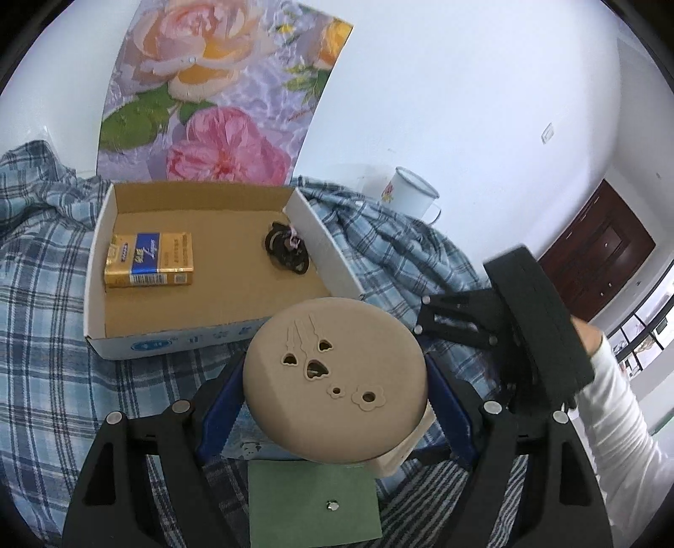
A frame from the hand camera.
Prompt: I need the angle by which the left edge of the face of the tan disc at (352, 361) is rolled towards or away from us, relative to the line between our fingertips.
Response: Towards us by 5 degrees

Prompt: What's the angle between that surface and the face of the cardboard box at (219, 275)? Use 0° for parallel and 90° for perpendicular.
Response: 22 degrees

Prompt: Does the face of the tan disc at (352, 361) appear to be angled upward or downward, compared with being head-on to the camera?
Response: Upward

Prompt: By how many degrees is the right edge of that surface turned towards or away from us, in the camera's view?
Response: Away from us by 9 degrees

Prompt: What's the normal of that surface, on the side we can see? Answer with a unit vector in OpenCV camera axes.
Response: x=0.09, y=-0.75, z=-0.66

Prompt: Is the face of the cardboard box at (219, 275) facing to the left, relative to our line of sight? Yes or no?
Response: No

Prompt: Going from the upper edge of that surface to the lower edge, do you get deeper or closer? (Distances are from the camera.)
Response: Closer

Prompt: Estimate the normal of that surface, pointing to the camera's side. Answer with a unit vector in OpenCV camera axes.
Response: x=0.45, y=-0.64, z=-0.63

